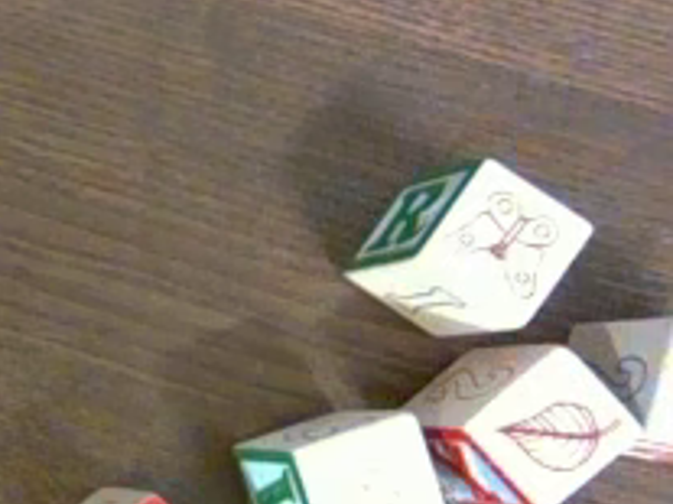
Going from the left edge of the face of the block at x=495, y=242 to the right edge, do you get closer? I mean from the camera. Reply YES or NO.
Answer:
NO
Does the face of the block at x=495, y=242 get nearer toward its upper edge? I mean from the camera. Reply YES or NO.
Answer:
NO
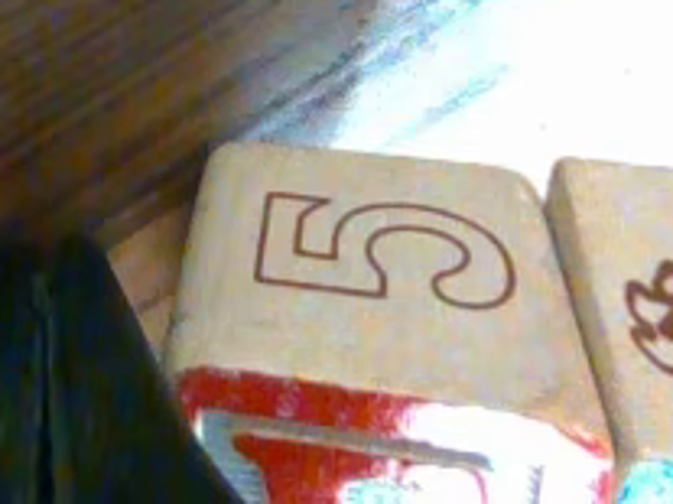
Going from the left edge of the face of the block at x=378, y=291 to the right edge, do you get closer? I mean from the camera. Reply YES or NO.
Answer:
NO
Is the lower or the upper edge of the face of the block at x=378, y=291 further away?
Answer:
Upper.
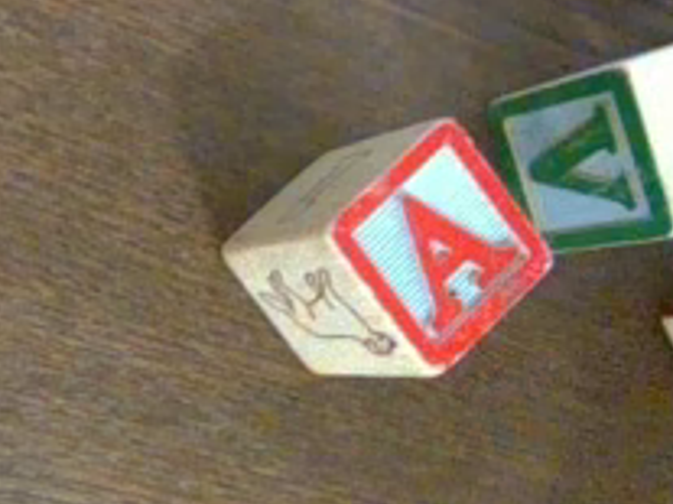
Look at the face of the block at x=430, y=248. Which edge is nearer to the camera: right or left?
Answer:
Left.
